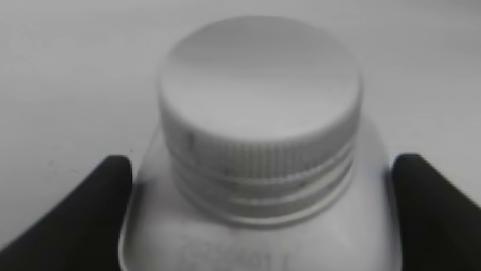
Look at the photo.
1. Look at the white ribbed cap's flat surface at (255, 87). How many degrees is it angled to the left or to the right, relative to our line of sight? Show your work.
Normal (right, down, forward): x=0.01, y=-0.65, z=-0.76
Result: 2 degrees to the right
